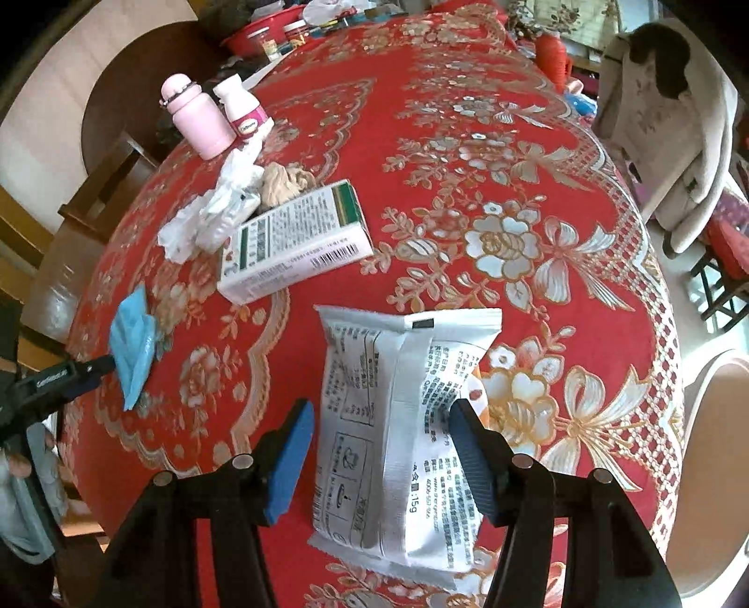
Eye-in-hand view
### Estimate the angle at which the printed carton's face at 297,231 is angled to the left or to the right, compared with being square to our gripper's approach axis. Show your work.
Normal (right, down, forward): [-0.24, -0.41, -0.88]
Fingers: [0.01, -0.16, 0.99]
Result: 16° to the left

